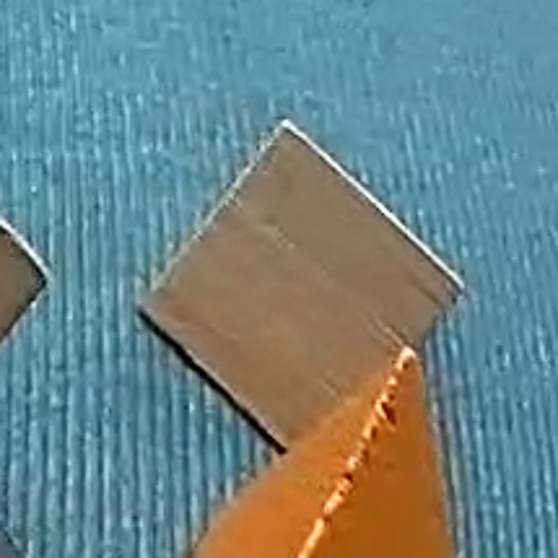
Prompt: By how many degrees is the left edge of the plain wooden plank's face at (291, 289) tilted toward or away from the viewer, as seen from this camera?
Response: 3 degrees toward

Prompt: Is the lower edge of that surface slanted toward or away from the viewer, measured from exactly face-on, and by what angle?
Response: 2 degrees away

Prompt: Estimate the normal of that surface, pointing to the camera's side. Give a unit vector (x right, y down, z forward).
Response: [0.05, 0.04, -1.00]

